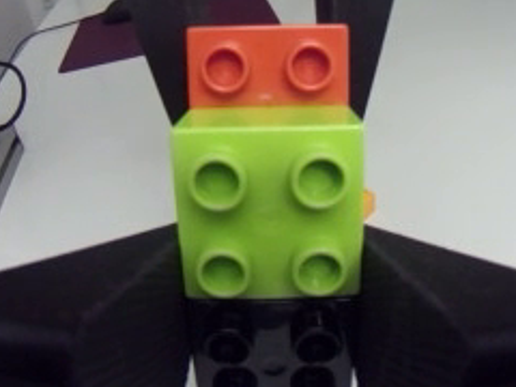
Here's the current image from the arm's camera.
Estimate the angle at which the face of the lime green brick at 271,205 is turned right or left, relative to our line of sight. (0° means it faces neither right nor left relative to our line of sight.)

2° right

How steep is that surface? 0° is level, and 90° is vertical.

65°

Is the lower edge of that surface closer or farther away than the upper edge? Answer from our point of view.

farther away

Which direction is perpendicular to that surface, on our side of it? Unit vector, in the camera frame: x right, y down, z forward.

[0.01, 0.27, -0.96]

